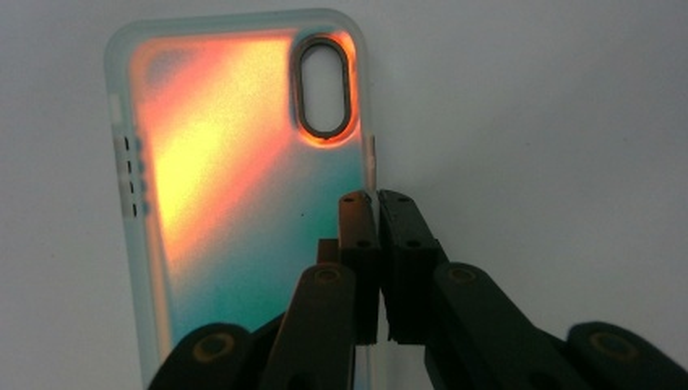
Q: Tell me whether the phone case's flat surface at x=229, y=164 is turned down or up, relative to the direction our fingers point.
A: Up.
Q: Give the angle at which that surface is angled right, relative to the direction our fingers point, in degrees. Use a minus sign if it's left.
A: 1
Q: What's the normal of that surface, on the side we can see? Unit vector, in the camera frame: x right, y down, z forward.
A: (0.02, 0.10, -0.99)
